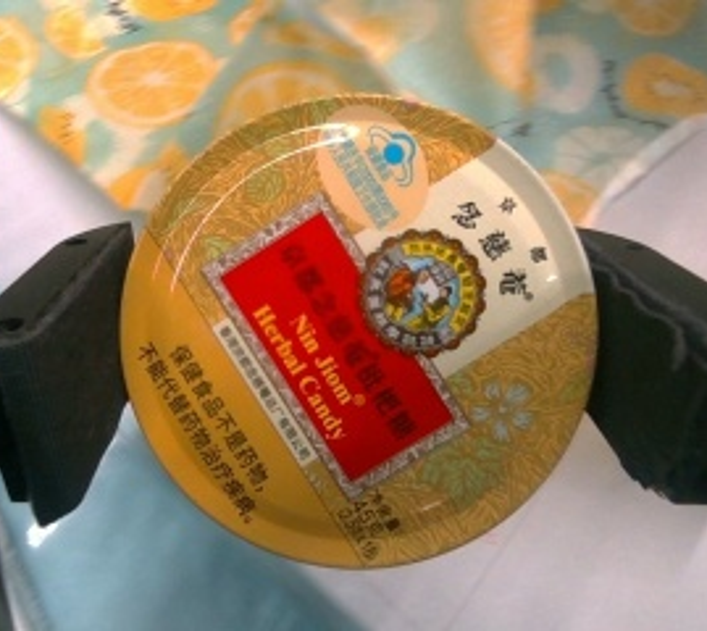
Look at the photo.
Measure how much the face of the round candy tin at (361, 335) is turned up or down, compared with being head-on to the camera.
Down by 5°

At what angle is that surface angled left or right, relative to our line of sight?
Right by 3°

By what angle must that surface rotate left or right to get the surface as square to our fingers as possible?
Turn it right by 2°

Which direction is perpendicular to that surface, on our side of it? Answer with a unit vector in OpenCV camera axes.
[0.04, 0.05, -1.00]

